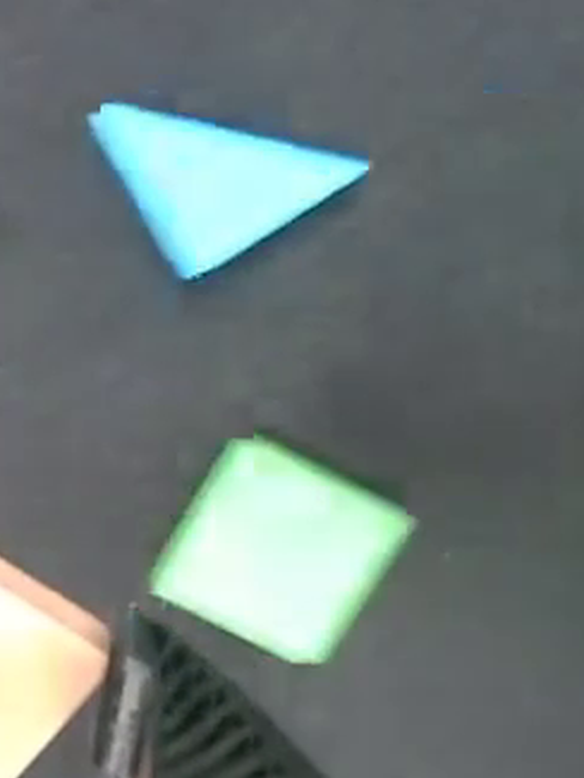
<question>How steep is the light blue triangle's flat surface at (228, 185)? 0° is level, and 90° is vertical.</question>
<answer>4 deg.</answer>
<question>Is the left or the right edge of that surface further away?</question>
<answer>The right edge.</answer>
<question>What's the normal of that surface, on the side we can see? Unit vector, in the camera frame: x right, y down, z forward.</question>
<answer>[0.21, 0.21, -0.96]</answer>
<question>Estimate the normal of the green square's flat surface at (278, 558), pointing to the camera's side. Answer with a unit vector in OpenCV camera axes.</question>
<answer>[0.27, 0.09, -0.96]</answer>
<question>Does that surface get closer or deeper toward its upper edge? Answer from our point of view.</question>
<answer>Closer.</answer>
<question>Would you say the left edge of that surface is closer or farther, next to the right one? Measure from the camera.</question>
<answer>Closer.</answer>
